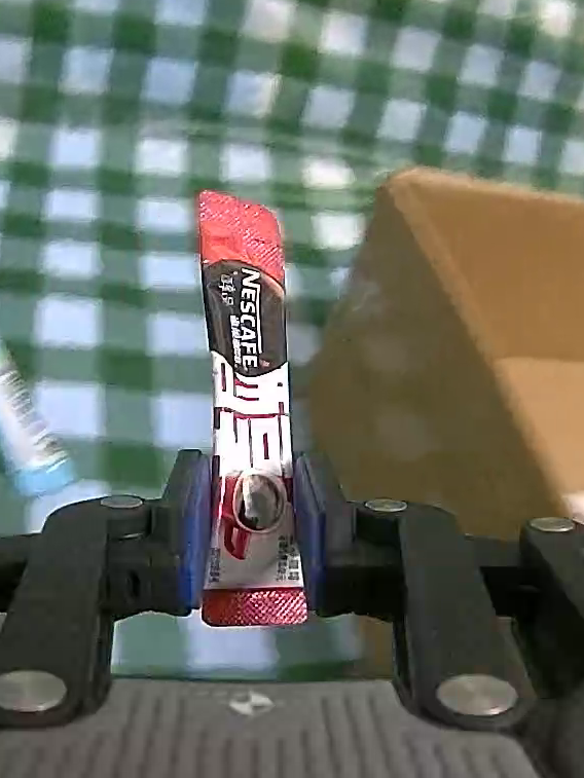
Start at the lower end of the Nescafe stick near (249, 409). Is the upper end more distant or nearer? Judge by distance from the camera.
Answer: more distant
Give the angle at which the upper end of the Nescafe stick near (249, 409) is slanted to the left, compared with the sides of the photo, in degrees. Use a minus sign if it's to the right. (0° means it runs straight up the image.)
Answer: 3
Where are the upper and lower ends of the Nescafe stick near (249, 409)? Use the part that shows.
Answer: (238, 189) and (260, 628)
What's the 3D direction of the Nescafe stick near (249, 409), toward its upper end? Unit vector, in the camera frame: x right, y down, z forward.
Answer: [-0.07, -0.91, 0.40]
